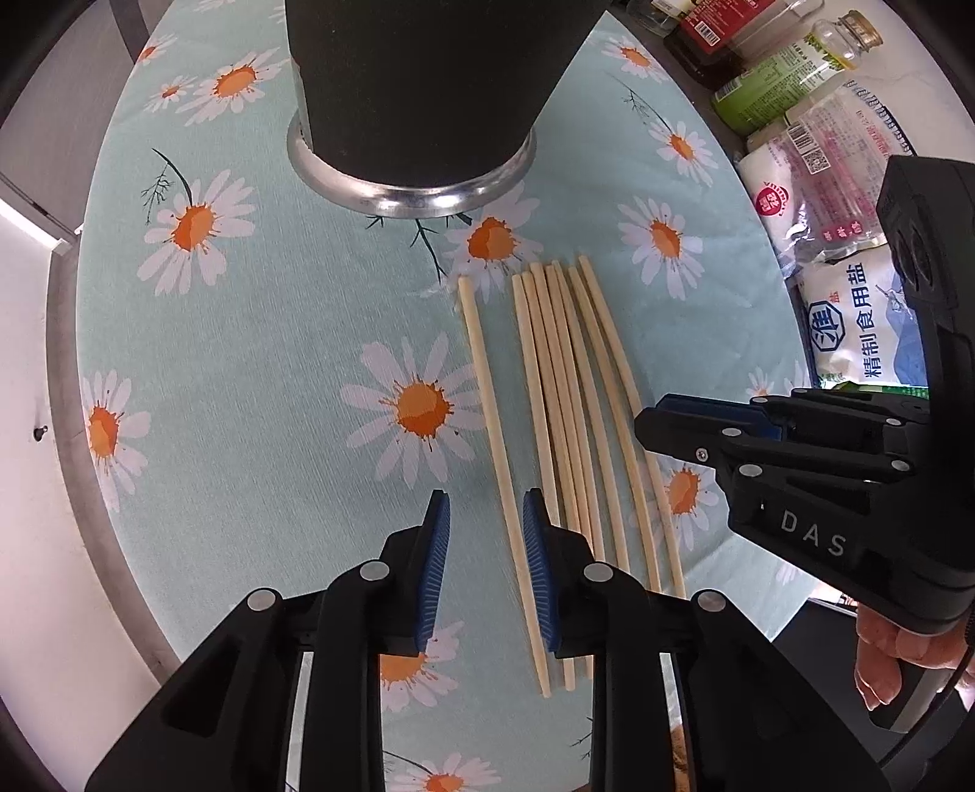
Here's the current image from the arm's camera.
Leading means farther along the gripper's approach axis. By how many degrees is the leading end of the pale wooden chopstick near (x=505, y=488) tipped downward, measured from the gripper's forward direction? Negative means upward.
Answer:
-74
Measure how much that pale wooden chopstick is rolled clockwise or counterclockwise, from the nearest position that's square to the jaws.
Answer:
counterclockwise by 12 degrees
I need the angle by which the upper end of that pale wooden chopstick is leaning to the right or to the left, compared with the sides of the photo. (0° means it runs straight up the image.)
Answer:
to the left by 11 degrees
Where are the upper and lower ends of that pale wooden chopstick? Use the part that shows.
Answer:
(x=464, y=275) and (x=546, y=697)
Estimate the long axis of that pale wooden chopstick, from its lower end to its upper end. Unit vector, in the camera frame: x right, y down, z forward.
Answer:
[-0.19, -0.98, 0.03]
